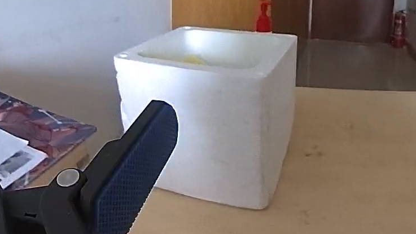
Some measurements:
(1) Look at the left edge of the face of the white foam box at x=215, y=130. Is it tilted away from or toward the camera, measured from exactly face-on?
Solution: Away
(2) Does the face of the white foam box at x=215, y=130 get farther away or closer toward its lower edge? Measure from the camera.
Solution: Farther away
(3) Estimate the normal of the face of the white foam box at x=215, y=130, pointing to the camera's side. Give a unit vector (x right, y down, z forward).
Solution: [-0.38, 0.42, -0.82]
